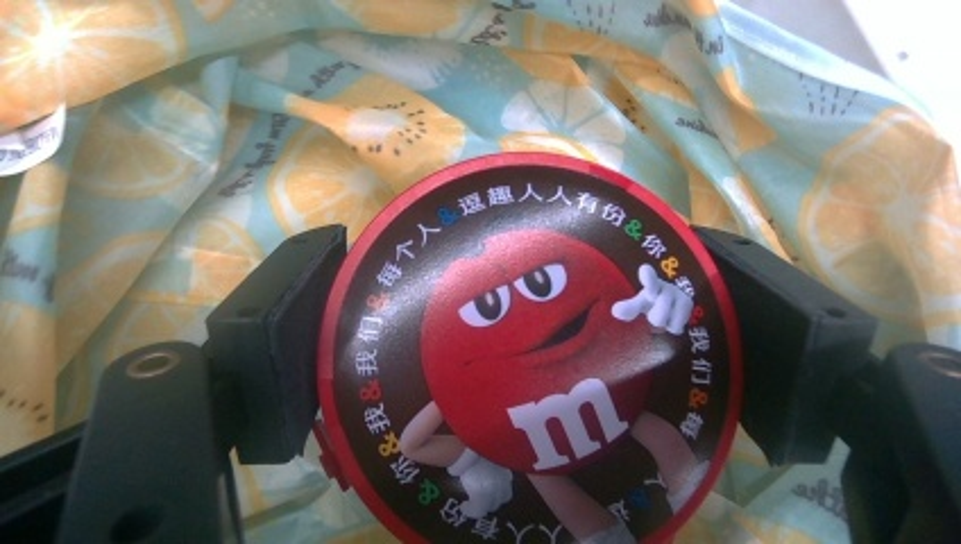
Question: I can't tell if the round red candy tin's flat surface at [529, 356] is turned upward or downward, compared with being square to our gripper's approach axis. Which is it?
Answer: up

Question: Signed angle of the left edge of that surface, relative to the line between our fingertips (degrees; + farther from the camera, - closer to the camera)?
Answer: -3

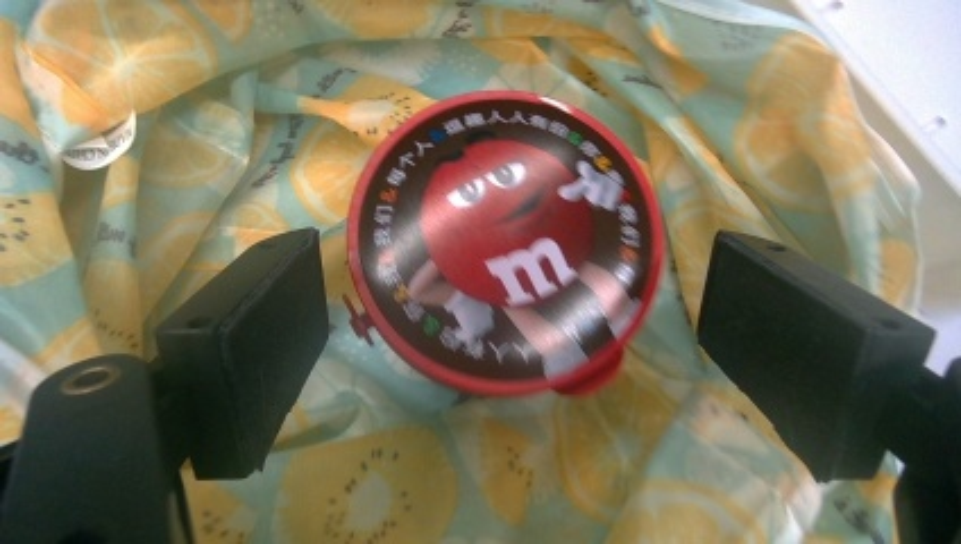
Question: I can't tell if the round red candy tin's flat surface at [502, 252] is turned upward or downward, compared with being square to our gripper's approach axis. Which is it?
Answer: up

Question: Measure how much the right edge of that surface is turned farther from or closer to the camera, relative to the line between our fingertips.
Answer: farther by 1°

